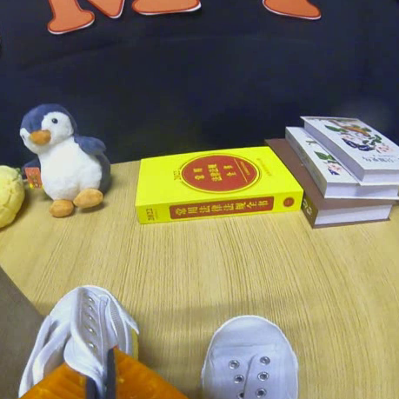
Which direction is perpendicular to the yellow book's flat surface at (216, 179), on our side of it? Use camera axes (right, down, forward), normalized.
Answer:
x=-0.05, y=-0.81, z=-0.58
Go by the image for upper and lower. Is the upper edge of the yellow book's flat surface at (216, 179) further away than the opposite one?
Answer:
Yep.
